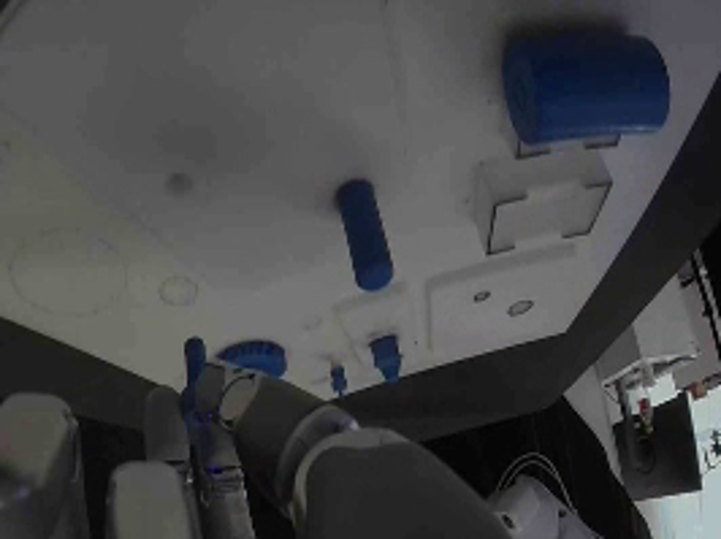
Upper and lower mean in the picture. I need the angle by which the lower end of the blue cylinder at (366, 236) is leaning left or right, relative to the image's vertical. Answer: 13° right.
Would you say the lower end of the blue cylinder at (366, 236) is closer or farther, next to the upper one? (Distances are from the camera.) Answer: Closer.
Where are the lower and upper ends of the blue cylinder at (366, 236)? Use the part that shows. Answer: (378, 290) and (352, 181)
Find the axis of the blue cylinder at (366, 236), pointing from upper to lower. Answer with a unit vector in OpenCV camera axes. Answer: x=0.22, y=0.85, z=-0.48
